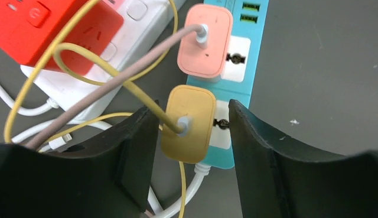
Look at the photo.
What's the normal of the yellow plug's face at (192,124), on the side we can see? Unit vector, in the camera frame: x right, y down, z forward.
[-0.15, 0.03, -0.99]
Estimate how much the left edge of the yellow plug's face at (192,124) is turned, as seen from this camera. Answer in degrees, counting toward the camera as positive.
-7
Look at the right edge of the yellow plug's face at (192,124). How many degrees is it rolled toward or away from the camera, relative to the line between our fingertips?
Toward by 6°
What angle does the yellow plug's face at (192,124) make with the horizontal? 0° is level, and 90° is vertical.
1°
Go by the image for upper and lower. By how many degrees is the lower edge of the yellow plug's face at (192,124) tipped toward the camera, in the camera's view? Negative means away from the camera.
-6
